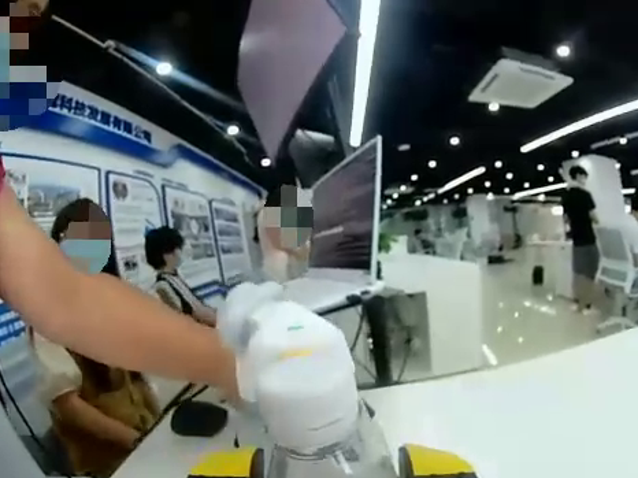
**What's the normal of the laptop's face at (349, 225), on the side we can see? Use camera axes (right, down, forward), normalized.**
(-0.94, -0.10, -0.31)

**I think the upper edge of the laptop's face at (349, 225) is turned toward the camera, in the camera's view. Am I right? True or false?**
False

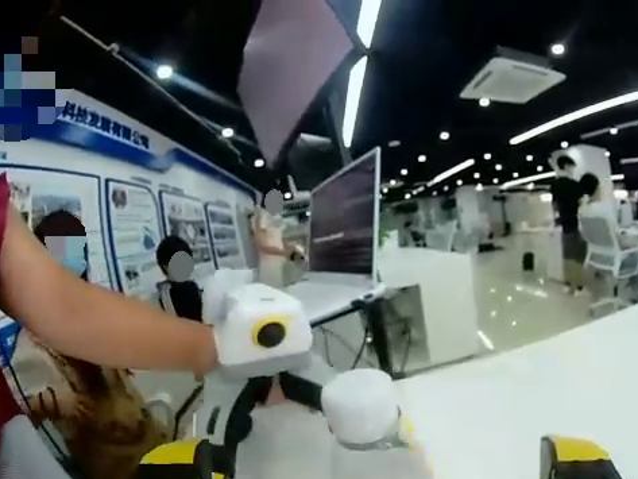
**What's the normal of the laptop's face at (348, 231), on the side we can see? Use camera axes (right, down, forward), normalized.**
(-0.94, -0.06, -0.34)

